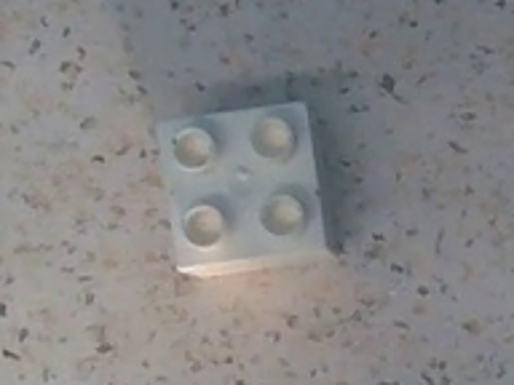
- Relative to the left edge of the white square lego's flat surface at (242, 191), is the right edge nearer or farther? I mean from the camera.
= Nearer
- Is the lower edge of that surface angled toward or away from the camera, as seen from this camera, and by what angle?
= Toward the camera by 10°
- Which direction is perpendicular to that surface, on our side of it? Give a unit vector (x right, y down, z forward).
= [-0.19, -0.18, -0.97]
